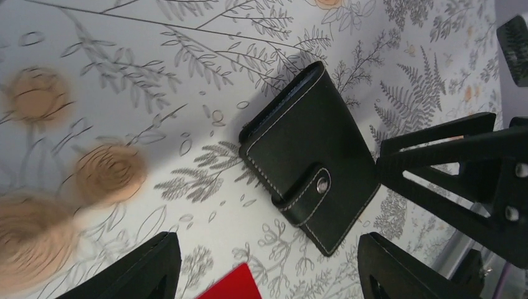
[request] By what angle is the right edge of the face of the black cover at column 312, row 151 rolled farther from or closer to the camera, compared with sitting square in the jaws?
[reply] 34 degrees farther
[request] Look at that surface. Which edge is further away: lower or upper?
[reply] lower
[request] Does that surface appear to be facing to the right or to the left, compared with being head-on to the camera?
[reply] right
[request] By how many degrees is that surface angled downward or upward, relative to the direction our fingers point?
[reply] 17 degrees up
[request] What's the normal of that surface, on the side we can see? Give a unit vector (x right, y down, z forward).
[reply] x=0.54, y=0.11, z=-0.83
